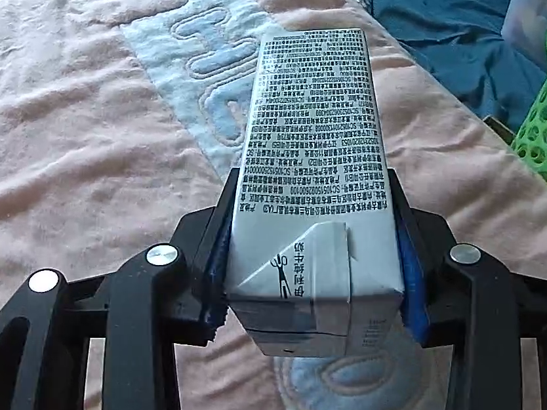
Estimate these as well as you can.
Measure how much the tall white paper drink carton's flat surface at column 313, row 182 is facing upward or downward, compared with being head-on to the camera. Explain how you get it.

Normal (right, down, forward): x=-0.15, y=-0.54, z=-0.83
Result: Upward by 36 degrees

